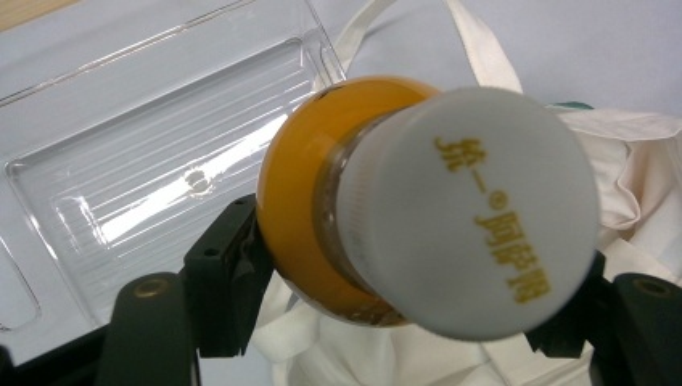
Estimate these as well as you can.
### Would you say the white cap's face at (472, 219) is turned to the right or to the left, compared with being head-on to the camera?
Right.

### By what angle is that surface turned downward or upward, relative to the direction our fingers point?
18 deg up.

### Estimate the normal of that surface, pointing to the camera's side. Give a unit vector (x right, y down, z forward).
(0.08, -0.01, -1.00)

